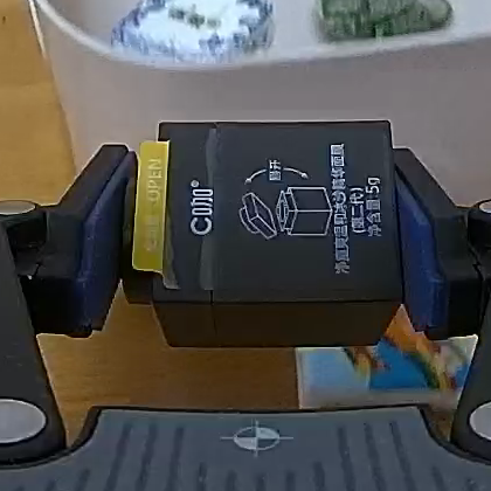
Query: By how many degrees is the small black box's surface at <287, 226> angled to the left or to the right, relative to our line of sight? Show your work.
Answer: Normal (right, down, forward): [-0.08, -0.34, -0.94]
Result: 2° left
